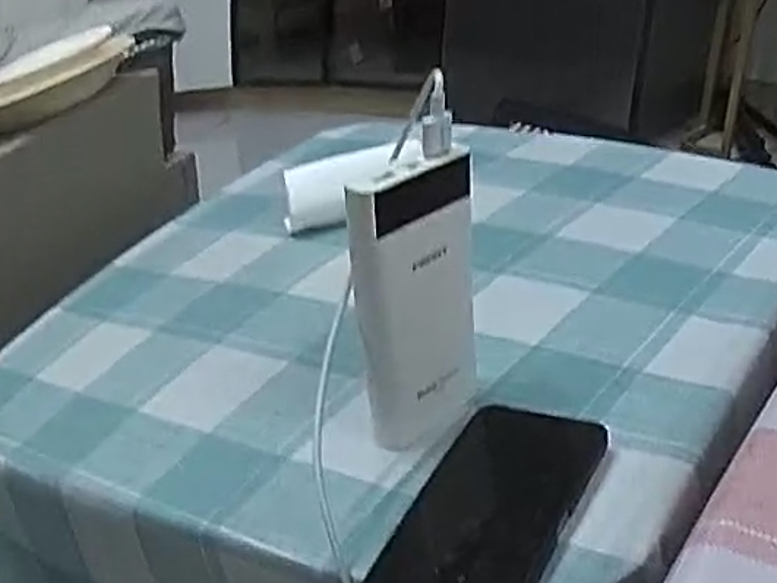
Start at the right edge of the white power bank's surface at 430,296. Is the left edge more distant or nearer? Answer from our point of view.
Nearer
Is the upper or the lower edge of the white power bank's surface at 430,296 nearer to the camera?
Upper
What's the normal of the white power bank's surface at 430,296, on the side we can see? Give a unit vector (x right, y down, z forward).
[0.66, 0.23, -0.71]
